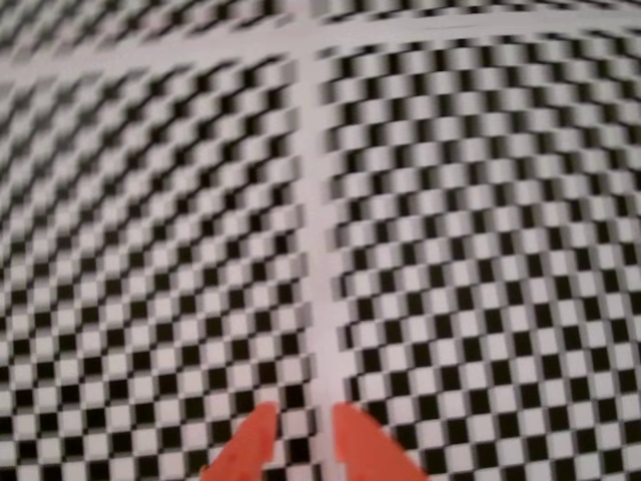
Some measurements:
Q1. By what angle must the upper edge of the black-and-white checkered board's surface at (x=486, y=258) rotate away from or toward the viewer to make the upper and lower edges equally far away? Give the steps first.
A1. Normal (right, down, forward): x=0.02, y=-0.07, z=-1.00
Result: turn it toward the viewer by 1°

